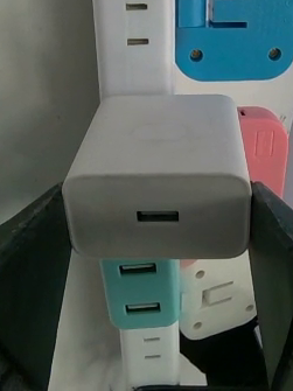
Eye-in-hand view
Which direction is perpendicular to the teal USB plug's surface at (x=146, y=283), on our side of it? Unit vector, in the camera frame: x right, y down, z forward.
[0.00, 0.58, -0.81]

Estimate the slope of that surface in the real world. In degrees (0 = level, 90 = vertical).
60 degrees

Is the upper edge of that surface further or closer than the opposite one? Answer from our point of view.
closer

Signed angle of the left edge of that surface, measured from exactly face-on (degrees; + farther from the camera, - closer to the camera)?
0

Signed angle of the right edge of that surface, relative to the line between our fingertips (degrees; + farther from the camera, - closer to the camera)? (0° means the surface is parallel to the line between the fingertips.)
4

